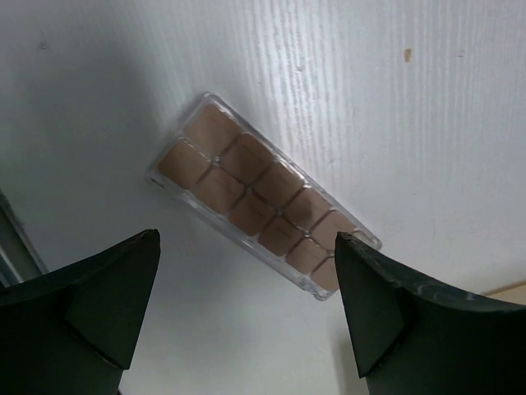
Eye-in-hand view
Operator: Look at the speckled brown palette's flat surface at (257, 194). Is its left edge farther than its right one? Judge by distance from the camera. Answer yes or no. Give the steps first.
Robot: Normal (right, down, forward): x=0.18, y=0.37, z=-0.91
Result: no
